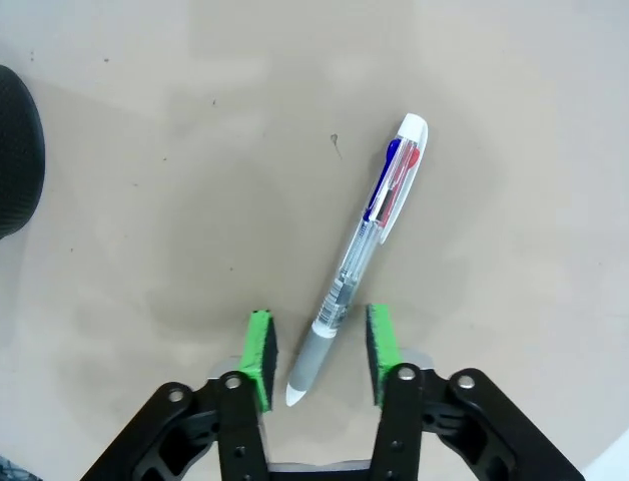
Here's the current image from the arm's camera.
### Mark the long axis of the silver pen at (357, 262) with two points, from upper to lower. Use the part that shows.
(420, 117) and (288, 405)

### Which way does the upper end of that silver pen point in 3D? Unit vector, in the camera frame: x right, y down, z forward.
(0.35, -0.87, -0.34)

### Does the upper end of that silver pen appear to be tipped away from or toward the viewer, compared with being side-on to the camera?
Toward the viewer

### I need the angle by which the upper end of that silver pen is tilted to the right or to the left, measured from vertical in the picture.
To the right by 25 deg

